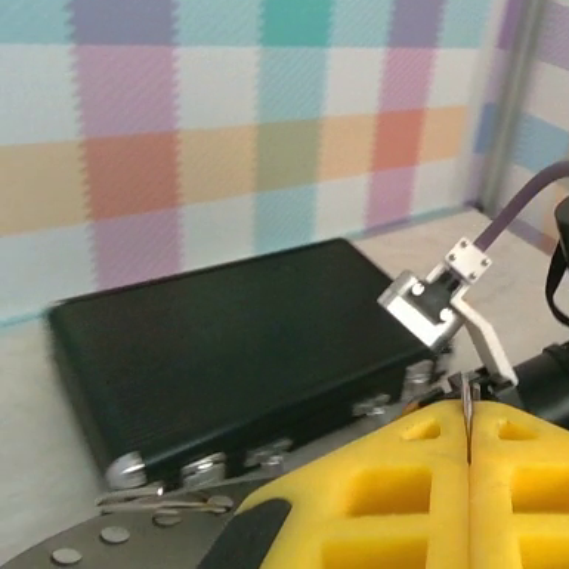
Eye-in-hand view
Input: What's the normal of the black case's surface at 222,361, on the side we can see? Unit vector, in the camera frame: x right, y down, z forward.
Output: (0.06, -0.81, -0.58)
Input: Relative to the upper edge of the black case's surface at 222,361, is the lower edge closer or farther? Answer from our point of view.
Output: closer
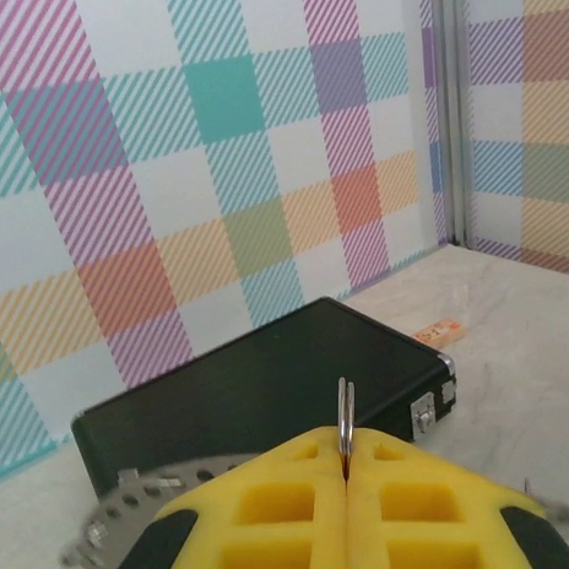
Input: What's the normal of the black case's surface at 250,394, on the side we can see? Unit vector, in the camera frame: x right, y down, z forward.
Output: (-0.18, -0.88, -0.43)
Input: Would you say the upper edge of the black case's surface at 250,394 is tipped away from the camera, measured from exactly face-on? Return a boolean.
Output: true
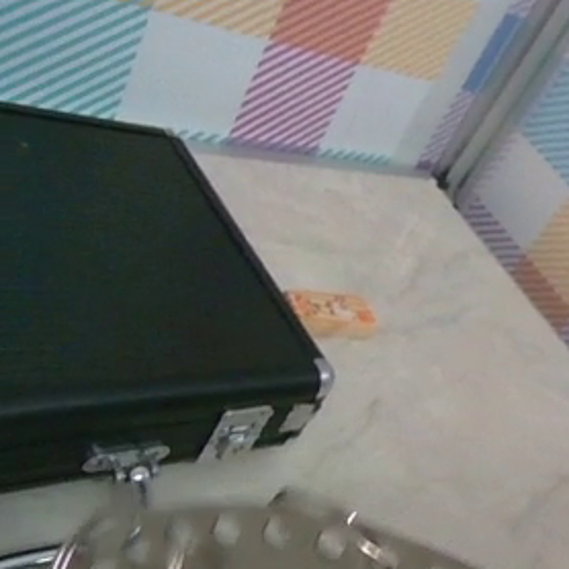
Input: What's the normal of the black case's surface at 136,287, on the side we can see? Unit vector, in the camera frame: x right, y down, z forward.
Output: (0.40, -0.71, -0.59)
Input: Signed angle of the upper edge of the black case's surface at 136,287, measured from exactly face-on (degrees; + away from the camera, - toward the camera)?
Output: 48
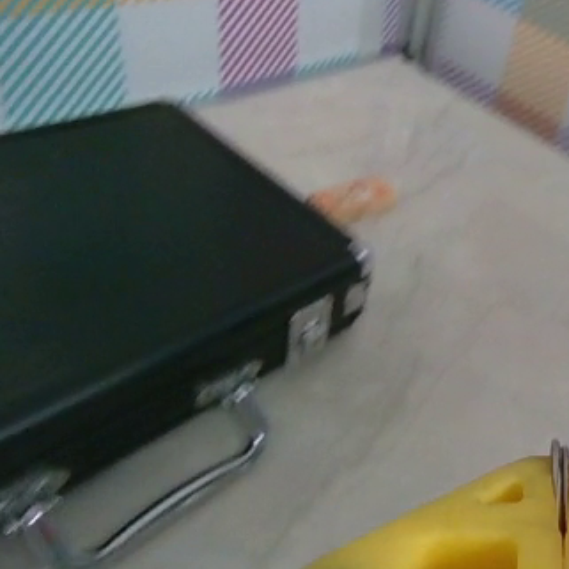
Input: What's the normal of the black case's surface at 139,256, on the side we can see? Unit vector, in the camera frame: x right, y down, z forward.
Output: (0.06, -0.72, -0.69)
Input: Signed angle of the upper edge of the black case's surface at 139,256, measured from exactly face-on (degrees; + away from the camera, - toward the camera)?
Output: 49
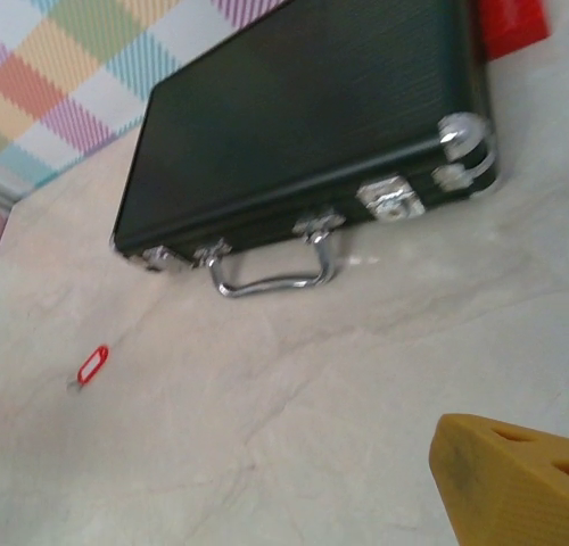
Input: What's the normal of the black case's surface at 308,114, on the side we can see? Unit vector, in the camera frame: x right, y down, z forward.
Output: (-0.53, -0.38, -0.76)
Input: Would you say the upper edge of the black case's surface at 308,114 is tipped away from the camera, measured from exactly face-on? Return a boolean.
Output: true
